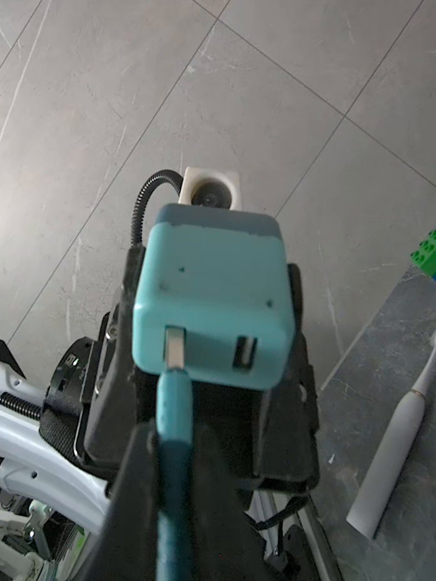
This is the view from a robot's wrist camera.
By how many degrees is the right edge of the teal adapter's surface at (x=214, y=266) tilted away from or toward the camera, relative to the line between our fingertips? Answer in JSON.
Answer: {"direction": "away", "degrees": 3}
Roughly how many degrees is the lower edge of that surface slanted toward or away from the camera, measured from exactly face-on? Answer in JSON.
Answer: {"direction": "toward", "degrees": 44}
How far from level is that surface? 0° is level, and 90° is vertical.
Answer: 66 degrees
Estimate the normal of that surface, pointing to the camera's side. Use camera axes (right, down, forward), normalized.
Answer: [0.13, -0.65, -0.75]
